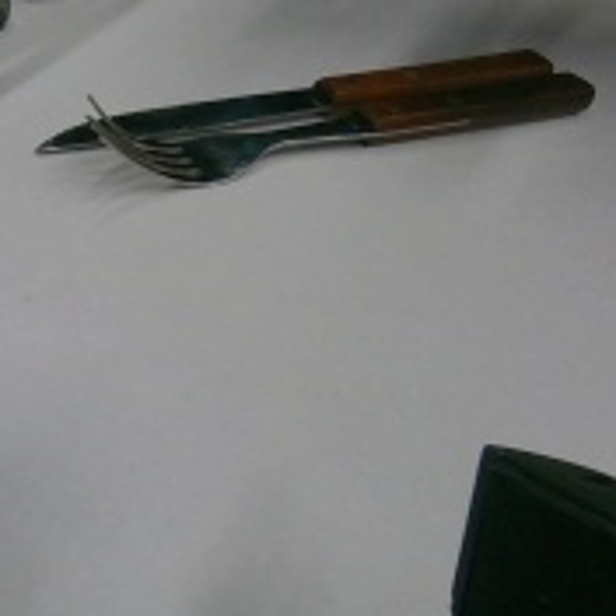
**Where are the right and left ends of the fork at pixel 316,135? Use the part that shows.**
594,85 and 95,175

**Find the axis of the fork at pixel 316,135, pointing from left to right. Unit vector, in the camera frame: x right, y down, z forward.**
(0.80, -0.18, 0.57)

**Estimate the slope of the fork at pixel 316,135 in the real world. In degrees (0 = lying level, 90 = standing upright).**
2°

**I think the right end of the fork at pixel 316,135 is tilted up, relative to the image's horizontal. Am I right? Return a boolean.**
true

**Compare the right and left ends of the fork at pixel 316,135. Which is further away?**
right

